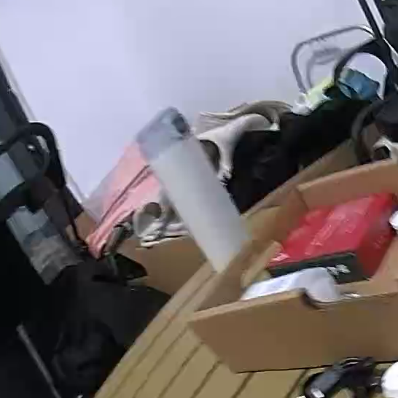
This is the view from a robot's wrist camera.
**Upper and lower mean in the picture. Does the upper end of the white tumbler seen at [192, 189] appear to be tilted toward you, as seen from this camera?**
yep

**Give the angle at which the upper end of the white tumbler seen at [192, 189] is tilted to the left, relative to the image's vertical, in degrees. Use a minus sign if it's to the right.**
29

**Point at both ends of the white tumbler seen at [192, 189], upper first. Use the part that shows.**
[153, 116] and [235, 262]

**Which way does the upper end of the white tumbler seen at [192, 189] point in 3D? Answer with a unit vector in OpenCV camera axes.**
(-0.51, -0.83, -0.20)

